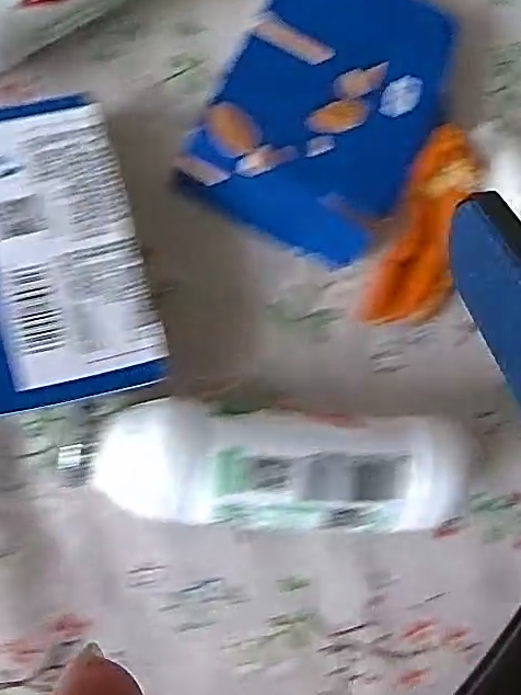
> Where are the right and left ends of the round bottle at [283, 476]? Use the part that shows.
[473, 475] and [93, 453]
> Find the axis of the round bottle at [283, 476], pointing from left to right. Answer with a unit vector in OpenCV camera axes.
(0.97, 0.13, 0.21)
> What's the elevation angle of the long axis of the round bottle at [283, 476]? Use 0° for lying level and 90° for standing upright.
1 deg
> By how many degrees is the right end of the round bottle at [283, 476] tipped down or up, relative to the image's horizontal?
down by 3 deg
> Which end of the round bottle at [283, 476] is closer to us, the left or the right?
left
